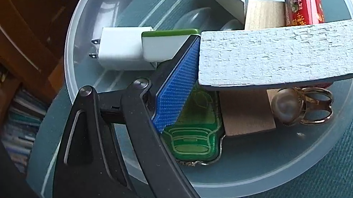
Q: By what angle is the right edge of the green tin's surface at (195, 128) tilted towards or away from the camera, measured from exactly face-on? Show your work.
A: Normal (right, down, forward): x=-0.27, y=-0.25, z=-0.93
Result: 12 degrees towards
